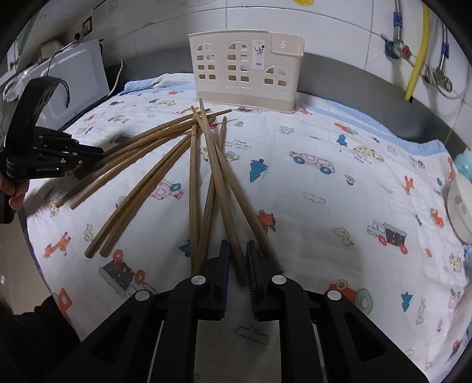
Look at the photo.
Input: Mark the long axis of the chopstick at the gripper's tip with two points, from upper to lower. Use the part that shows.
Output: <200, 104> and <245, 284>
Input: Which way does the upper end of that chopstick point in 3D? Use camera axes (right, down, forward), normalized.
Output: x=-0.24, y=-0.75, z=0.62
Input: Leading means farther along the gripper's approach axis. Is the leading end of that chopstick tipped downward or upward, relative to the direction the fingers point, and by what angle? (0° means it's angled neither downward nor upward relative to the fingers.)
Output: 38° up
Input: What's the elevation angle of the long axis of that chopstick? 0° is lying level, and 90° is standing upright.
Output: 2°
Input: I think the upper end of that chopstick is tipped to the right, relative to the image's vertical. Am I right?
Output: no
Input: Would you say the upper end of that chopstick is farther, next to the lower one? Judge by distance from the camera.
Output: yes
